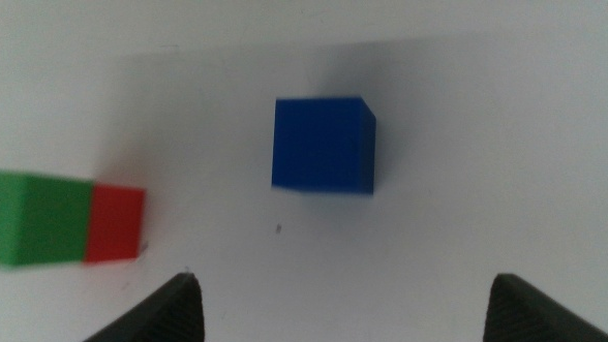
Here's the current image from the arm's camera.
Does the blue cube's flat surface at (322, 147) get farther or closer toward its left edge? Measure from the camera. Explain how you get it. Normal (right, down, forward): (-0.36, -0.14, -0.92)
Result: Farther
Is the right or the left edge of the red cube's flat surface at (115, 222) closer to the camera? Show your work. Normal (right, down, forward): (0.96, 0.05, -0.27)
Result: Left
